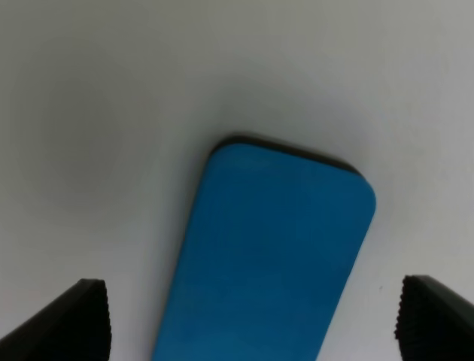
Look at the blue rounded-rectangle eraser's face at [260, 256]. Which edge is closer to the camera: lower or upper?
upper
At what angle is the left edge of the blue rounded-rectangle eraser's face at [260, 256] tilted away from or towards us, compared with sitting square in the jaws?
away by 1 degree
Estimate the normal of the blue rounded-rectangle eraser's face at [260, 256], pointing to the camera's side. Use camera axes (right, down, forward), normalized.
(-0.02, 0.31, -0.95)
